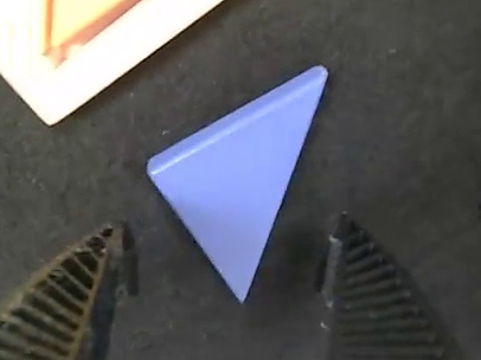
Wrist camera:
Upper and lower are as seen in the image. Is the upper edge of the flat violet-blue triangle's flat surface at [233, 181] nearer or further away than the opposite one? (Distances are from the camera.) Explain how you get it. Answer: Normal (right, down, forward): x=0.15, y=0.46, z=-0.87
Result: nearer
